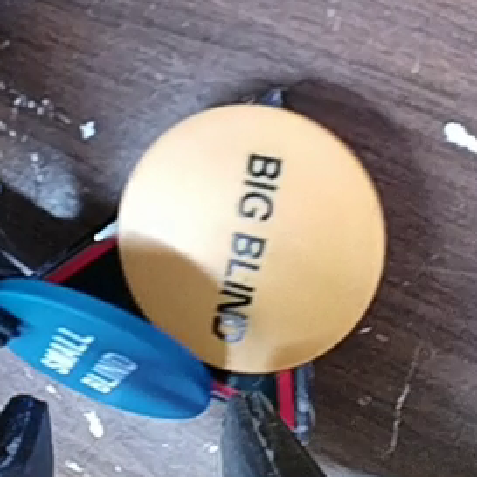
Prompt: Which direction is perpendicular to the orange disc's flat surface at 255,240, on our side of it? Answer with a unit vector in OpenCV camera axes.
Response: [-0.26, 0.21, -0.94]

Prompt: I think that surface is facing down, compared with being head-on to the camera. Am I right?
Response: yes

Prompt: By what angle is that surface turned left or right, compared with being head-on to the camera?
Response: left by 14°

